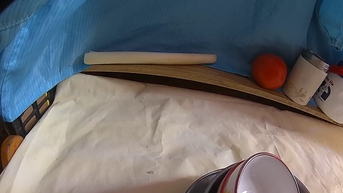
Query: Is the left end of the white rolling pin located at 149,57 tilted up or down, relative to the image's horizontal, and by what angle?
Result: up by 1 degree
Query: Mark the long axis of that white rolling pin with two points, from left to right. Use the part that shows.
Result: 83,61 and 216,63
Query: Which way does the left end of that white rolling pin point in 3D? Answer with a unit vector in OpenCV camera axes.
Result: x=-0.97, y=-0.03, z=-0.22
